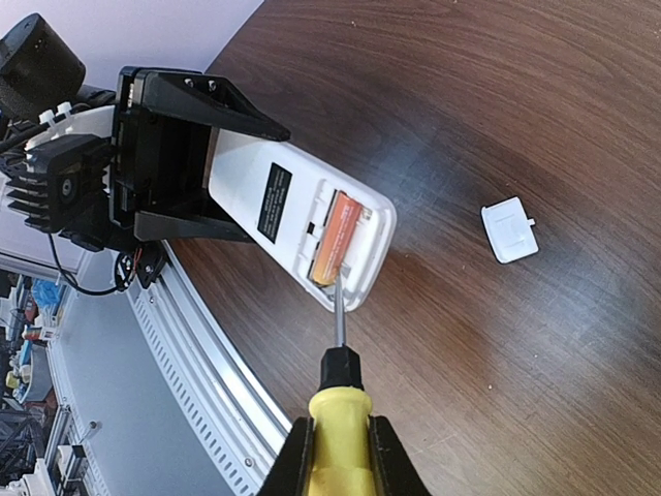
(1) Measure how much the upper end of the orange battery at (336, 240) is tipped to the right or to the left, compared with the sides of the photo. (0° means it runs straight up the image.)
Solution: Right by 18 degrees
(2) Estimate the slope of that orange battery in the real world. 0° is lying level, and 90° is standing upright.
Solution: 25 degrees
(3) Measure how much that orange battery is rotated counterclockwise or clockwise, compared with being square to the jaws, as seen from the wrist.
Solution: CW by 18 degrees
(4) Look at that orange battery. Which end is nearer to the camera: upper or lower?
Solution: Upper
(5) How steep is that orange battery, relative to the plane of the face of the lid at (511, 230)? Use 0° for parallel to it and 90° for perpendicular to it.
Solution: 25 degrees
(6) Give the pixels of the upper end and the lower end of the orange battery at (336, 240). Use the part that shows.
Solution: (351, 195) and (321, 285)
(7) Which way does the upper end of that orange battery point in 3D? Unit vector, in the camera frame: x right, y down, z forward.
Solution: (0.28, -0.87, -0.41)
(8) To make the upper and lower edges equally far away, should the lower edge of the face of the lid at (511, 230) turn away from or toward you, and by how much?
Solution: Turn it away from me by 17 degrees
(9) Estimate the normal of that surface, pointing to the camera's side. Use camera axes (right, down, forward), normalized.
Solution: (-0.48, -0.25, -0.84)
